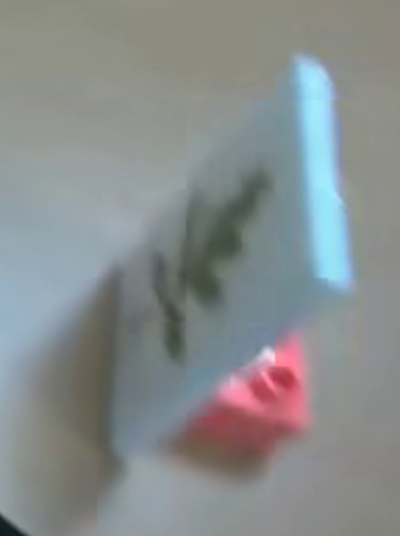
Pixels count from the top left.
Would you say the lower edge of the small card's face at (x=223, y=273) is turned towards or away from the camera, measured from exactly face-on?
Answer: Towards.
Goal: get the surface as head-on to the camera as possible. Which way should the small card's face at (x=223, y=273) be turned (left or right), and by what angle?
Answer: Turn it 68 degrees right.
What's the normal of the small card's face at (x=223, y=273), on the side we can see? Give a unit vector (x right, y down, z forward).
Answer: x=-0.91, y=-0.23, z=-0.34
